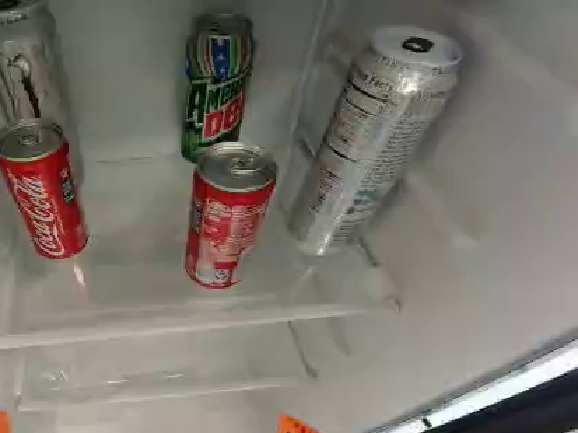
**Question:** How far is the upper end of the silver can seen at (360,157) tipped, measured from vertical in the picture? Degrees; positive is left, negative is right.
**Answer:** -28

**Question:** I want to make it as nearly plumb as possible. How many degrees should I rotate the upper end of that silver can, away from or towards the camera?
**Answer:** 0°.

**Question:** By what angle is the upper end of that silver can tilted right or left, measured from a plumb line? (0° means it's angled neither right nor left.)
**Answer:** 1° right.

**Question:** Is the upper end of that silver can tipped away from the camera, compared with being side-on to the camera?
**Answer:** No.

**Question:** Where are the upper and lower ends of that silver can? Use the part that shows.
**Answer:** (426,30) and (307,252)

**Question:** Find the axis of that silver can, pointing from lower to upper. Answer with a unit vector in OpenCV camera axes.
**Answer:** (0.28, -0.75, -0.60)

